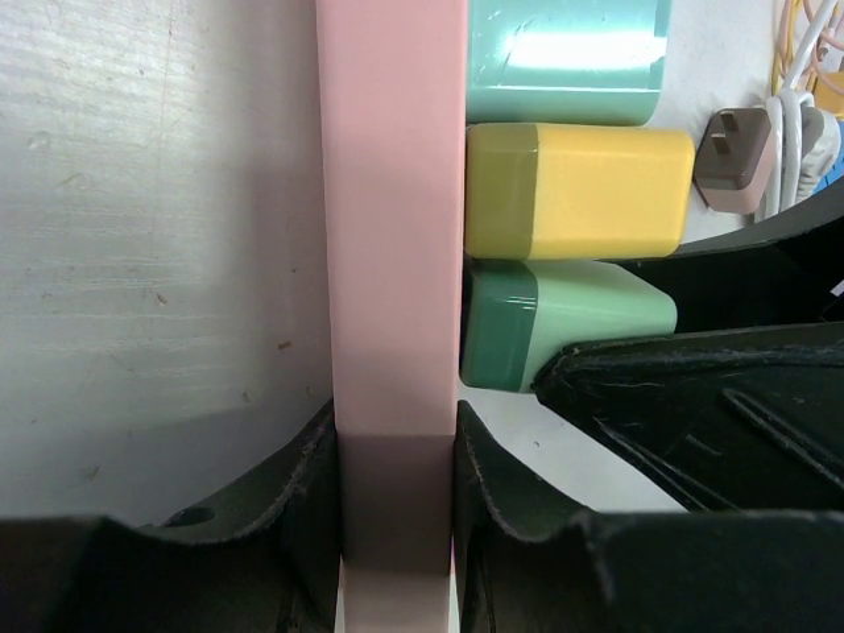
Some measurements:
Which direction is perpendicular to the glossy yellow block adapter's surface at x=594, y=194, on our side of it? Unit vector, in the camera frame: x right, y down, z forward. (0.11, 0.24, -0.96)
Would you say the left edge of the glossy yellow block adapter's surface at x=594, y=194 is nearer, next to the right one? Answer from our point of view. yes
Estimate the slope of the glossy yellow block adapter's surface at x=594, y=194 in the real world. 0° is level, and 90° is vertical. 35°
